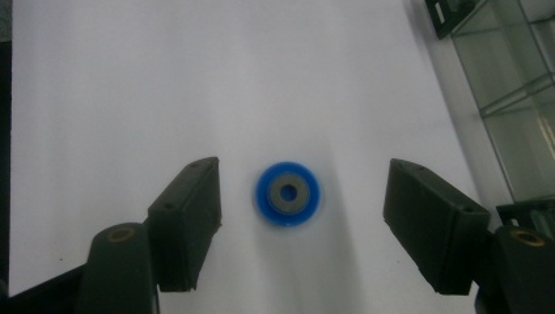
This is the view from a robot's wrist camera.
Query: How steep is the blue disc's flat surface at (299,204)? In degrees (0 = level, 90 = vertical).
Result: 1°
